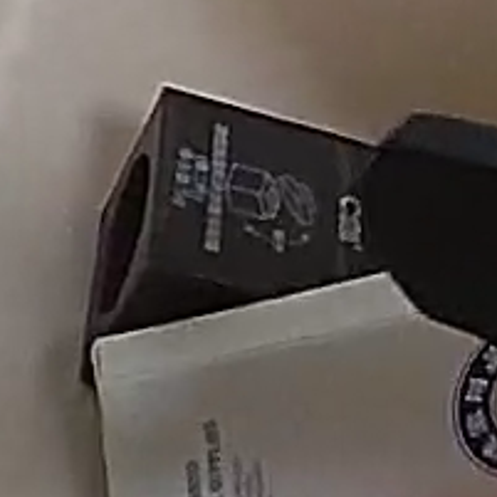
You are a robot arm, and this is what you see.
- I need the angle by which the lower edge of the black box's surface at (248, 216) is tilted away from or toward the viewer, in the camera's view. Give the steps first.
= Normal (right, down, forward): (0.36, -0.54, -0.76)
Result: 36° toward the viewer
